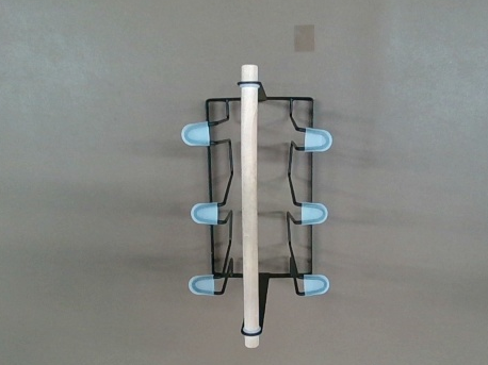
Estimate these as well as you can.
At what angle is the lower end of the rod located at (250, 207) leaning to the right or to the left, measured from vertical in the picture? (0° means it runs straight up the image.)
0°
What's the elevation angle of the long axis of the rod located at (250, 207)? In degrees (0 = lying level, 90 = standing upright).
1°
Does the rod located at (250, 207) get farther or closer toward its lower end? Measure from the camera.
farther
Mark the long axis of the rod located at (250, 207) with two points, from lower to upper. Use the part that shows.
(251, 347) and (248, 65)
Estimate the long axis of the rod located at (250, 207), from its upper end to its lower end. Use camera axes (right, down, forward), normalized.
(0.01, 0.99, 0.14)
